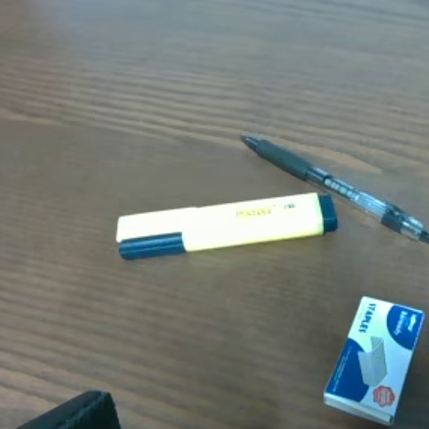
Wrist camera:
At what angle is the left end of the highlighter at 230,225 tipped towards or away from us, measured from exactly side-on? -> 3 degrees away from us
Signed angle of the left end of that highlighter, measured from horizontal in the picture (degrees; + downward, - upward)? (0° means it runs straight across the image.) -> 8
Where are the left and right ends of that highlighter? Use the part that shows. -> 117,240 and 335,211
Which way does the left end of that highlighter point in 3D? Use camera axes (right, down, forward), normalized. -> x=-0.99, y=0.14, z=0.08
